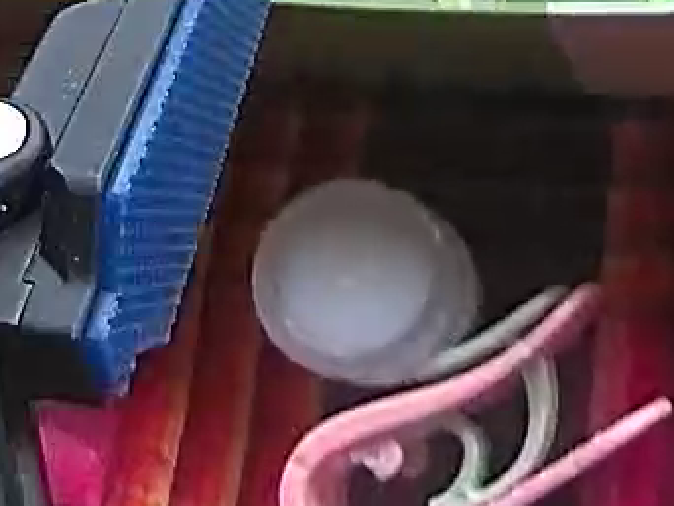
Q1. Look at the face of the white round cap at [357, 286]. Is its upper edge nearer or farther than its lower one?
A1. Farther.

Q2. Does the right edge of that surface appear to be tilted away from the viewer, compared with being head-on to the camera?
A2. Nope.

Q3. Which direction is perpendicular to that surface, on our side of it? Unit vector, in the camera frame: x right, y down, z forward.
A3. (-0.30, -0.17, -0.94)

